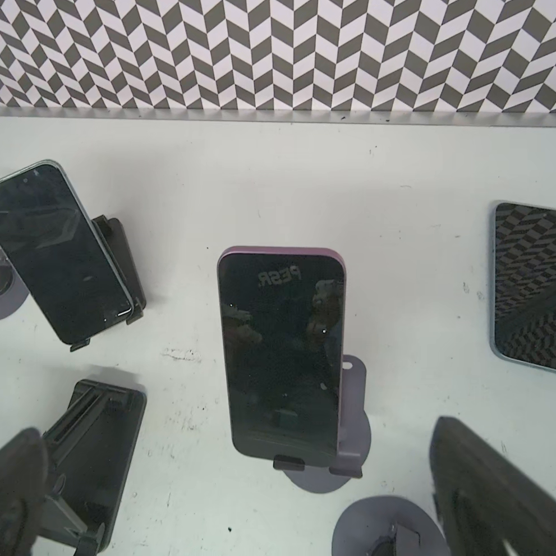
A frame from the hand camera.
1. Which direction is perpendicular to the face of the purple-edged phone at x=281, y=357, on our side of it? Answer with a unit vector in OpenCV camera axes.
[-0.10, 0.45, -0.89]
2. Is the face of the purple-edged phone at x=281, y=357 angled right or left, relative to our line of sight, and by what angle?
left by 7 degrees
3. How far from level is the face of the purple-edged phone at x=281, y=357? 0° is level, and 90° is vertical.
51 degrees
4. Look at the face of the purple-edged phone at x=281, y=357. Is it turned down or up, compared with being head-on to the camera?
down
